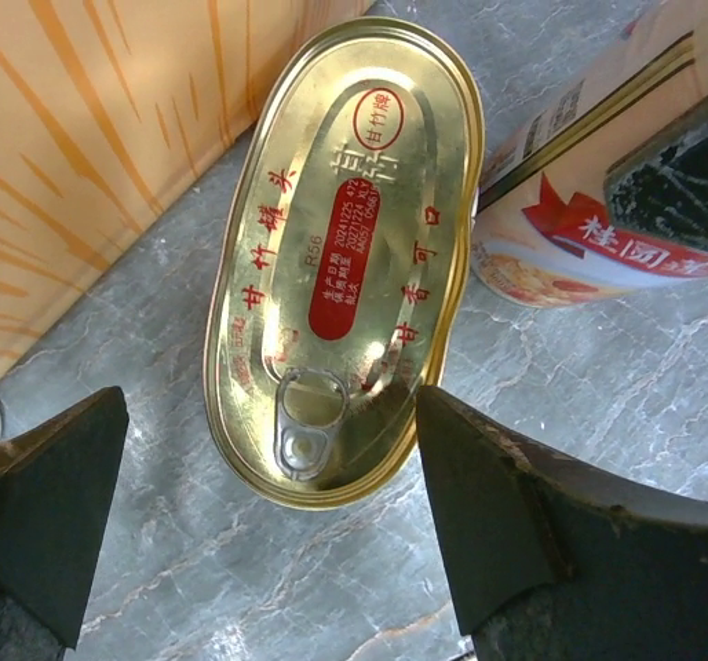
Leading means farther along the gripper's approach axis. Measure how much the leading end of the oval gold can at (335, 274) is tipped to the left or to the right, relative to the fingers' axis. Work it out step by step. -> Ends: upper (387, 19); lower (287, 505)
Axis, lower to upper (right, down, forward): [0.19, -0.98, 0.11]
Fingers: [-0.10, -0.77, 0.63]
Result: to the right by 15°
